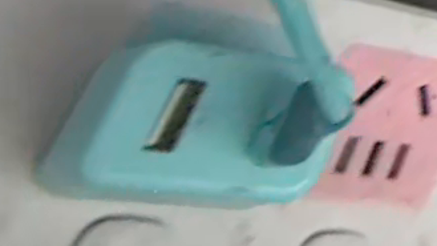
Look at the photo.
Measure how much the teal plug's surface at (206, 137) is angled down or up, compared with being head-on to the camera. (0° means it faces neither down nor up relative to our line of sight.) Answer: 1 degree down
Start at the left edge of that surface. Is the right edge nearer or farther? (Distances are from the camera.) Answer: farther
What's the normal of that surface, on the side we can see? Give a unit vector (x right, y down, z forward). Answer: x=0.18, y=0.01, z=-0.98
